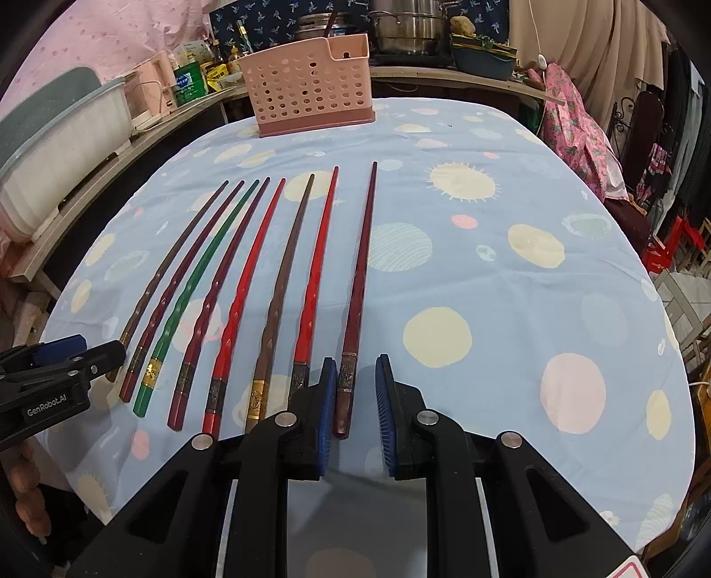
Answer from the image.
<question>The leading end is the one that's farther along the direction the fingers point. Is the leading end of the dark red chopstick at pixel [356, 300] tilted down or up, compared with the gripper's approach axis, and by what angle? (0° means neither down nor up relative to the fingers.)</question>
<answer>up by 40 deg</answer>
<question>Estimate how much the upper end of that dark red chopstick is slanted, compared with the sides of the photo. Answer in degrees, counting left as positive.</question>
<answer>-8</answer>
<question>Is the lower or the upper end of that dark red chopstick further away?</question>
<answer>upper</answer>
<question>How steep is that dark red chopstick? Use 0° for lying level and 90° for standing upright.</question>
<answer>0 deg</answer>
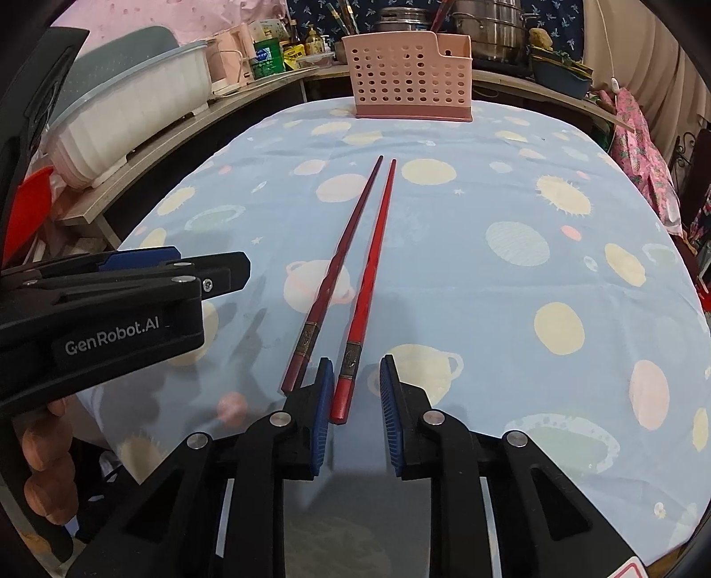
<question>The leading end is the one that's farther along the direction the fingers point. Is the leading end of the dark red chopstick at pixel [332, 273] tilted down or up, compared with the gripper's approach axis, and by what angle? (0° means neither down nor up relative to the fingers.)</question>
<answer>up by 41 deg</answer>
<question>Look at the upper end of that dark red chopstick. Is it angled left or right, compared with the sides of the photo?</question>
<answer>right</answer>
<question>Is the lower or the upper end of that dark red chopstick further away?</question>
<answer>upper</answer>
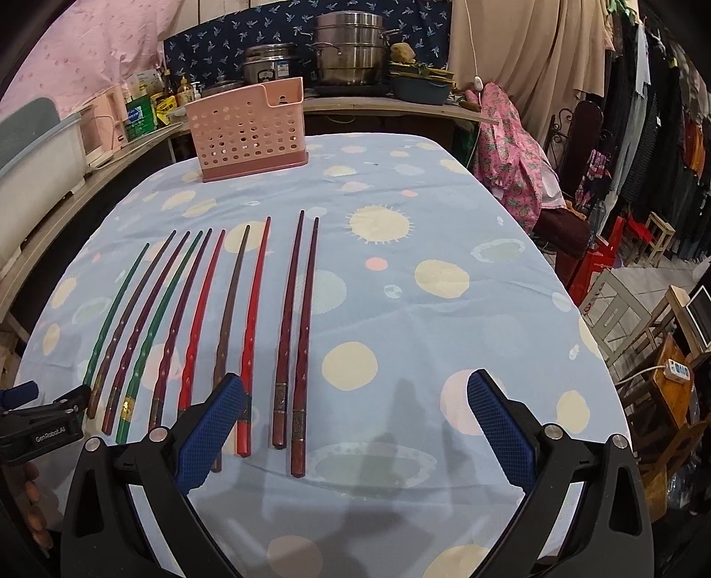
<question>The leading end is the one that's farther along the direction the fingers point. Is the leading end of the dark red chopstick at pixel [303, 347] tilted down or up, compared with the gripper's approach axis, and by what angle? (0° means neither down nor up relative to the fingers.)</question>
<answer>up by 34 deg</answer>
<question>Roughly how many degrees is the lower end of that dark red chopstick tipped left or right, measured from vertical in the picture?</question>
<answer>left by 4 deg</answer>
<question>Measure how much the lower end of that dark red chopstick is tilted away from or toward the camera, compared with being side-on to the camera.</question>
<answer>toward by 39 deg</answer>
